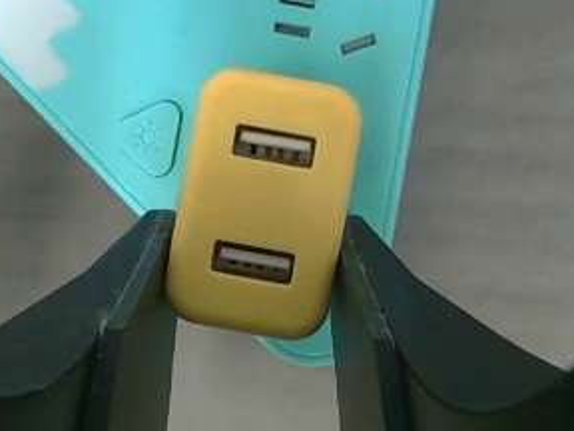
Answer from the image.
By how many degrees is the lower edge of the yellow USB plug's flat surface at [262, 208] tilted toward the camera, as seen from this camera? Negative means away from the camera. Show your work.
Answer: Normal (right, down, forward): x=0.02, y=0.01, z=-1.00
Result: 0
